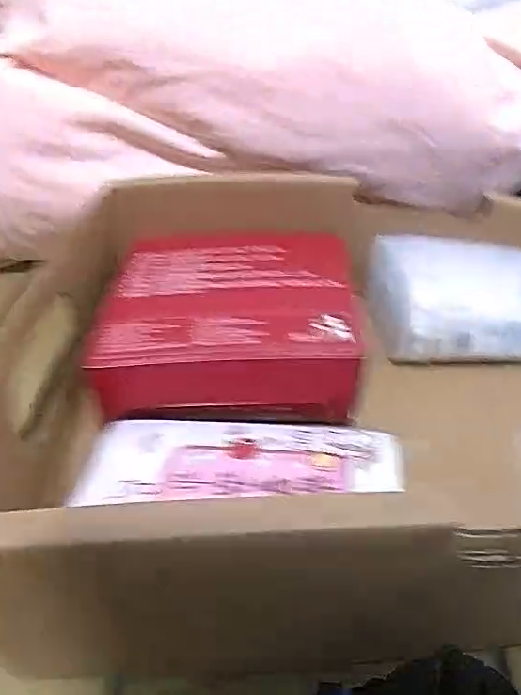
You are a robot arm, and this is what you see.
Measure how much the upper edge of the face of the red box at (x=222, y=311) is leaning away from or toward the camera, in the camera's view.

57° away from the camera

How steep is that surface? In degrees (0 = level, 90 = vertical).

2°

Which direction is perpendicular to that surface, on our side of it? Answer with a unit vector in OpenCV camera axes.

(0.00, -0.81, -0.59)

